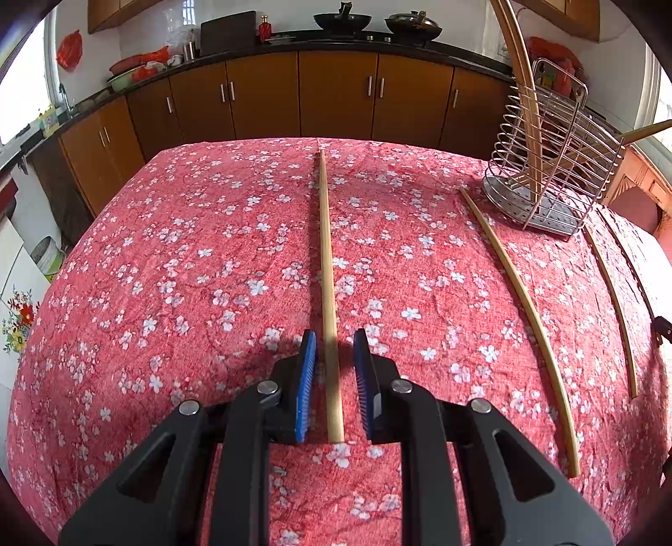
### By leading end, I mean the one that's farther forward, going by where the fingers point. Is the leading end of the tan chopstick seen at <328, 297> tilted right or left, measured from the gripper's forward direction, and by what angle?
left by 4 degrees

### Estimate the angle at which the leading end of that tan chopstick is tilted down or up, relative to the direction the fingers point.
up by 36 degrees

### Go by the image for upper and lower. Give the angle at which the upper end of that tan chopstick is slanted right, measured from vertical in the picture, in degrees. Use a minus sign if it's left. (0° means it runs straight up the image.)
-3

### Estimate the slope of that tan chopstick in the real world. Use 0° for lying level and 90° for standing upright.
0 degrees

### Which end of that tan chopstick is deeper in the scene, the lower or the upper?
upper

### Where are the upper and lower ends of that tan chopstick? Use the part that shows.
<322, 148> and <336, 444>

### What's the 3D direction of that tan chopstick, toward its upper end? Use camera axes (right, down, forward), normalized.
(-0.06, -0.78, 0.63)

